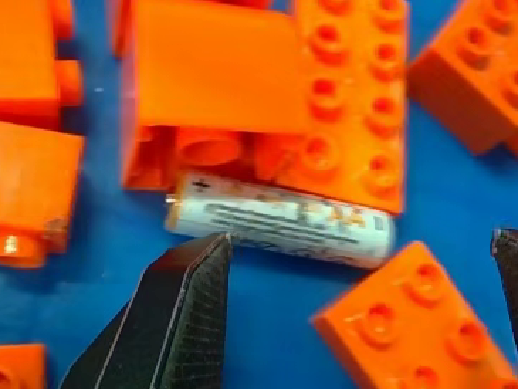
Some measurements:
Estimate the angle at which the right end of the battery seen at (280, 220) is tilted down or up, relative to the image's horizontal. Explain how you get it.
Ends: right (392, 246); left (168, 195)
Result: 13° down
